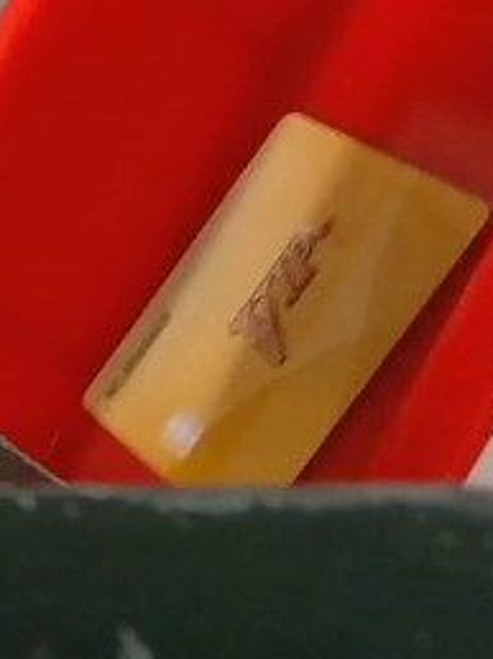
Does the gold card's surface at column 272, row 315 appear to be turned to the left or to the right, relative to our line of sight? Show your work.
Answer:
Normal (right, down, forward): (-0.41, -0.27, -0.87)
Result: left
